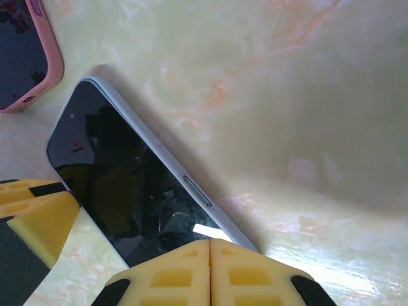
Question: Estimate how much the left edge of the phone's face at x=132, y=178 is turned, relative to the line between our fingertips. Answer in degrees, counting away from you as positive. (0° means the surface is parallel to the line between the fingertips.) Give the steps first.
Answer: Normal (right, down, forward): [-0.39, 0.16, -0.91]
Line between the fingertips: [1.00, -0.03, -0.02]
Result: 22

